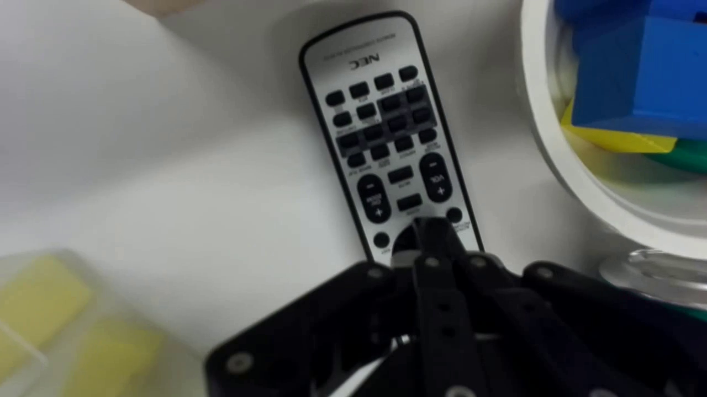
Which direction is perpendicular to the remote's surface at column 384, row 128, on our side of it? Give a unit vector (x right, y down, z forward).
[0.04, 0.20, -0.98]
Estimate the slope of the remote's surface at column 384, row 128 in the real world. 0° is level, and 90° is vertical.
2 degrees
